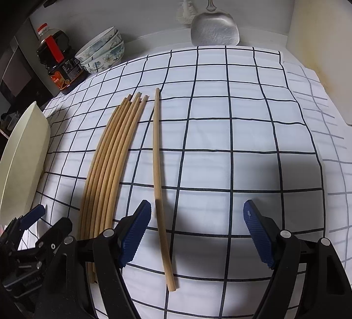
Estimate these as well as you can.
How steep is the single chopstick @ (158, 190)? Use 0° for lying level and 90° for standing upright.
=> 0°
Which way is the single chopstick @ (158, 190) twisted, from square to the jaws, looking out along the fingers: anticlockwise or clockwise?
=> Anticlockwise
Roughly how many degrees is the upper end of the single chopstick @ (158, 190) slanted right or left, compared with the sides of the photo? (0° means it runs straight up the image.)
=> Left by 4°
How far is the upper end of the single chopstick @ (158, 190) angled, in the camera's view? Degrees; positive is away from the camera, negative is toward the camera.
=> 28
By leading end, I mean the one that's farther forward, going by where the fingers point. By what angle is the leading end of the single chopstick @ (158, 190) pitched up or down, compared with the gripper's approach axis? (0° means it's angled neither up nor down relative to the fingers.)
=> Up by 51°
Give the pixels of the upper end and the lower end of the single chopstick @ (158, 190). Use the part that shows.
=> (157, 87) and (172, 291)
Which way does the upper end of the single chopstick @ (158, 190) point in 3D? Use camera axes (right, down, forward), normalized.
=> (-0.09, -0.88, 0.48)
